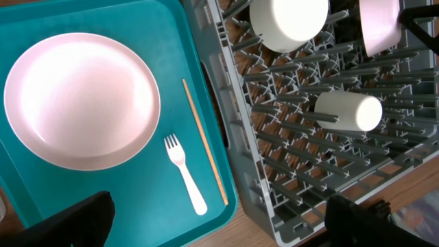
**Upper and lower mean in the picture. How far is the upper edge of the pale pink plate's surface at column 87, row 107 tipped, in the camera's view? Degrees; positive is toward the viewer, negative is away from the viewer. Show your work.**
Normal (right, down, forward): x=0.33, y=0.14, z=-0.93
Result: 4

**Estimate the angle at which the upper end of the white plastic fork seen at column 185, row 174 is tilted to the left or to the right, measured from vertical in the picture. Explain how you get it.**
Ends: upper column 168, row 136; lower column 203, row 214
Result: 24 degrees left

